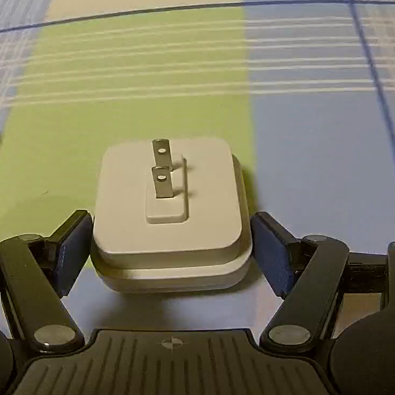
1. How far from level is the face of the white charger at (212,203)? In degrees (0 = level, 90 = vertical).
7°.
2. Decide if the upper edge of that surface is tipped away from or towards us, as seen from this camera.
Away from us.
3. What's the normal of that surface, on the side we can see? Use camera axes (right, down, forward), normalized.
[-0.07, -0.49, -0.87]
